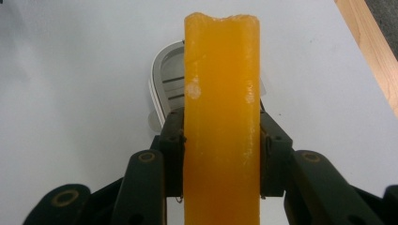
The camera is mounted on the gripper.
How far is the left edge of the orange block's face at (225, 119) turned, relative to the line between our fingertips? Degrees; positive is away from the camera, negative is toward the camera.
4
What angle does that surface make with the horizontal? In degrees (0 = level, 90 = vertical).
8 deg
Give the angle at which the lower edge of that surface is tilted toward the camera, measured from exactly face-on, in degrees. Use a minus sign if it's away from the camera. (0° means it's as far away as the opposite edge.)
0
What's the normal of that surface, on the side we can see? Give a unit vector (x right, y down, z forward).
[-0.06, -0.03, -1.00]
